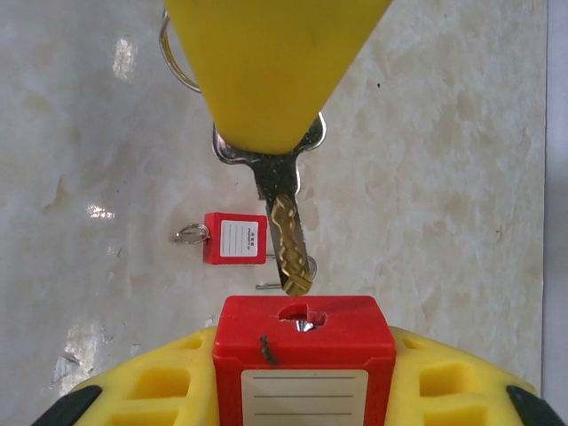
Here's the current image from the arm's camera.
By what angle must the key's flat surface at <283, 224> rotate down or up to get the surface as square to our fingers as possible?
turn it down by 19°
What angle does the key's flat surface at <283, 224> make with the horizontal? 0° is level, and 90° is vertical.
29°
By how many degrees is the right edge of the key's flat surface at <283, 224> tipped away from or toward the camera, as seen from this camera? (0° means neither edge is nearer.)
away from the camera by 1°
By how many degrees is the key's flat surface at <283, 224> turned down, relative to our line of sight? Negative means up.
8
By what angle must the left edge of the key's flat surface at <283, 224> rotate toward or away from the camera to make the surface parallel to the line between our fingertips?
turn it away from the camera by 1°
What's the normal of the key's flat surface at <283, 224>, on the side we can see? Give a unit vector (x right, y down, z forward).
[0.02, 0.10, -1.00]
